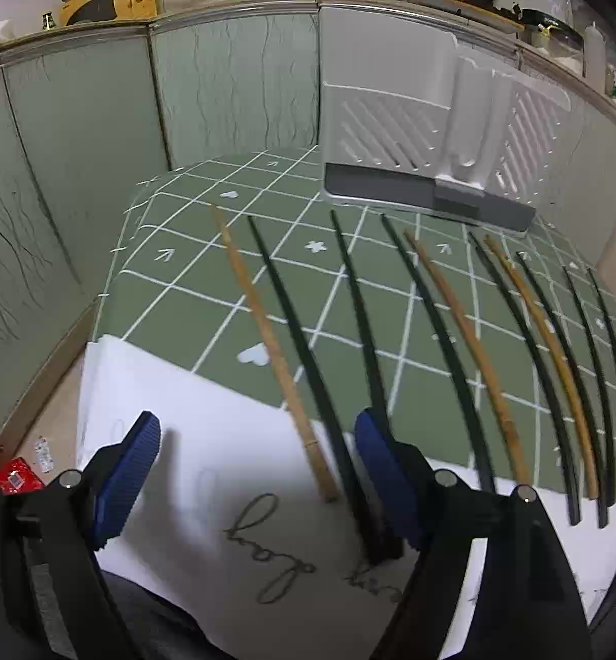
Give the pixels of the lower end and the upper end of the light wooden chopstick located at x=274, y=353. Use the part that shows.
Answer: x=333, y=500 and x=213, y=205
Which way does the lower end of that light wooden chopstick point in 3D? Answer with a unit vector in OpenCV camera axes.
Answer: [0.38, 0.73, -0.57]
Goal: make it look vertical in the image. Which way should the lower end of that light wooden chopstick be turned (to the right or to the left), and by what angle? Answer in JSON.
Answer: {"turn": "left", "degrees": 22}
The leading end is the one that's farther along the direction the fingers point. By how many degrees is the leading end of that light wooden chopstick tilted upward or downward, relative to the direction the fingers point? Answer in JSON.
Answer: {"direction": "up", "degrees": 36}
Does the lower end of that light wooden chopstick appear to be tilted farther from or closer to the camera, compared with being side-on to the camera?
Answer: Closer
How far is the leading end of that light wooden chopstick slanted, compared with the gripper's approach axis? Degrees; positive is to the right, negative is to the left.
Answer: -20
